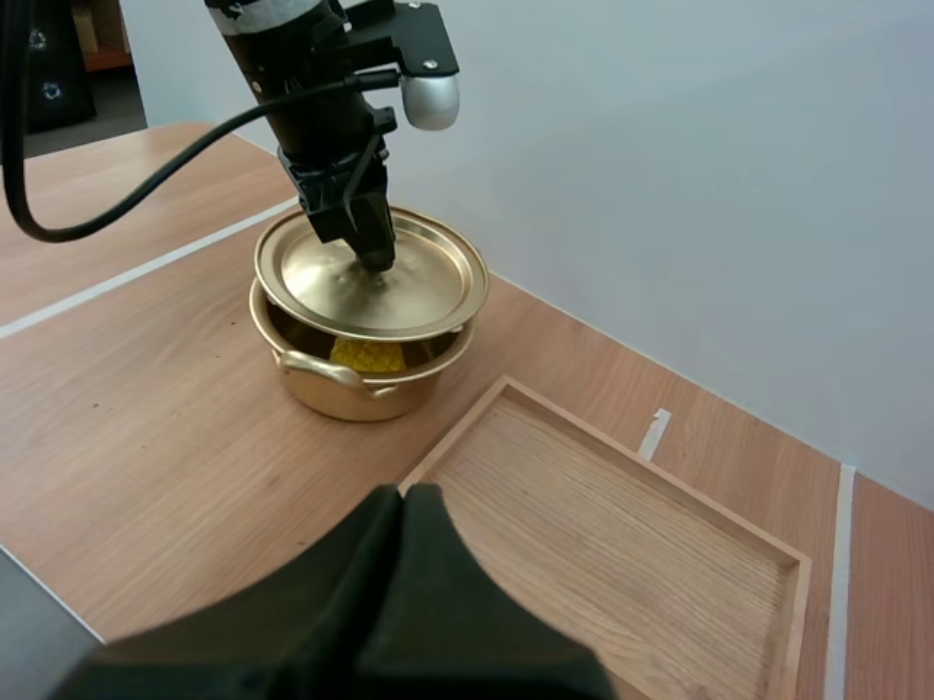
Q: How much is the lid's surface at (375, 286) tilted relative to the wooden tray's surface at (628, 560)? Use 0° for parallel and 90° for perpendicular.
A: 5 degrees
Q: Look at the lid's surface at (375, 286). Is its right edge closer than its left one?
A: nope
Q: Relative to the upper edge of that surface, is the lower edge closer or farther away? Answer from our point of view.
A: closer
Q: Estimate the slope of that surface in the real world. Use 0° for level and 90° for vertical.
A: 5 degrees
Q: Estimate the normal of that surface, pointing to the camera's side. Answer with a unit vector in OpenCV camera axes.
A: x=0.28, y=-0.70, z=-0.66
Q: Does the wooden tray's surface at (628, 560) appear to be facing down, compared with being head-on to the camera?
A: nope
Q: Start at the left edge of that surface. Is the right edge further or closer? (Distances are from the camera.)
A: further
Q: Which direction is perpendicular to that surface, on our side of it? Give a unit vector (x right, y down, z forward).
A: x=0.20, y=-0.71, z=-0.67
